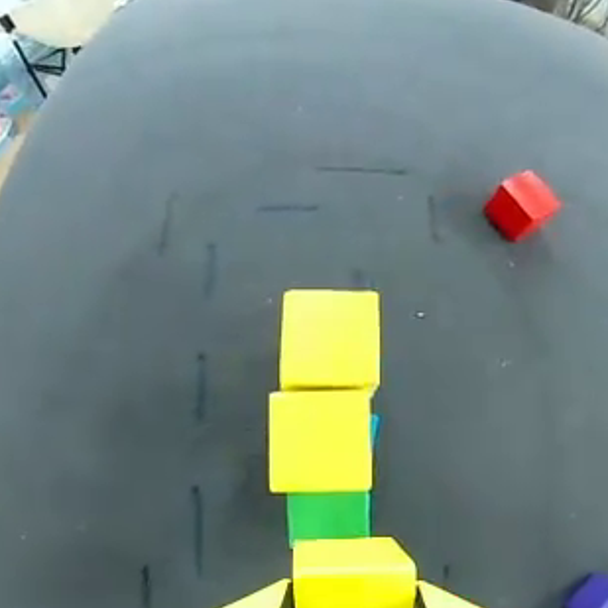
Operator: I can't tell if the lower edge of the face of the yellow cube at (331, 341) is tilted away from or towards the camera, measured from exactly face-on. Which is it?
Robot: Towards
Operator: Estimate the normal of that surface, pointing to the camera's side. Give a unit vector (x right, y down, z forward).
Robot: x=-0.03, y=-0.37, z=-0.93
